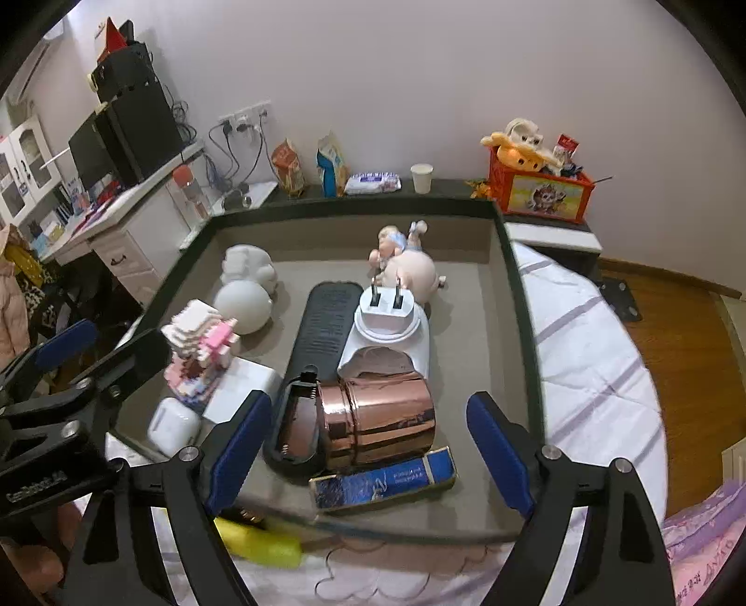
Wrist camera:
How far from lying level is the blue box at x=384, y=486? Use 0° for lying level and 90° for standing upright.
4°

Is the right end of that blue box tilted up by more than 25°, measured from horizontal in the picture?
No

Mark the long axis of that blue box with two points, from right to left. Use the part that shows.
x=455, y=465 and x=312, y=499

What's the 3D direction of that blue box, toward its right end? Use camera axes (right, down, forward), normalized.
x=0.97, y=-0.21, z=0.12

